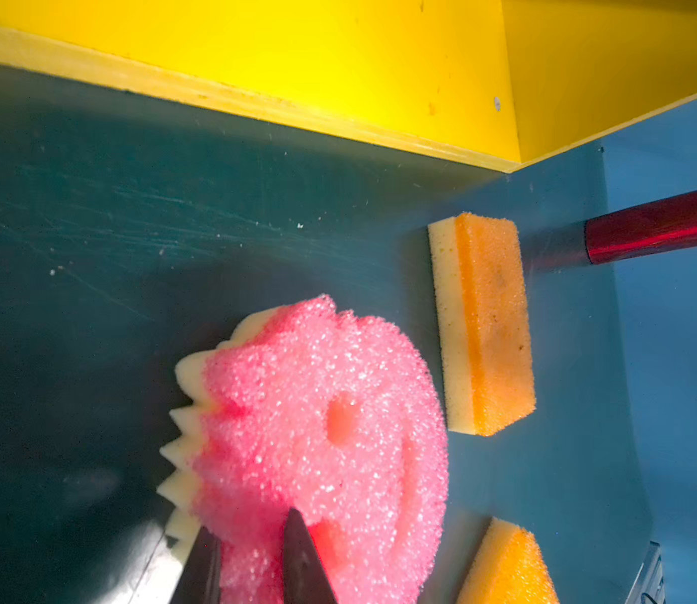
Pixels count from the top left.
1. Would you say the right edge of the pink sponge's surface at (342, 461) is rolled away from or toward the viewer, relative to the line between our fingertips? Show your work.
Normal (right, down, forward): [0.77, -0.20, -0.61]
Line between the fingertips: [0.96, 0.01, 0.30]
Result: Away from the viewer.
